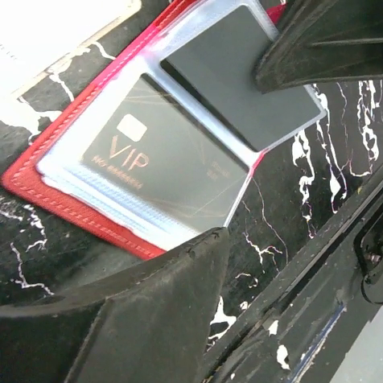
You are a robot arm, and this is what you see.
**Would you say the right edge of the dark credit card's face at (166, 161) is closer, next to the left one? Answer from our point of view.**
no

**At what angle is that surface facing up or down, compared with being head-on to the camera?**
0°

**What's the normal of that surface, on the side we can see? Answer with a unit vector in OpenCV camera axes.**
x=0.54, y=0.06, z=-0.84

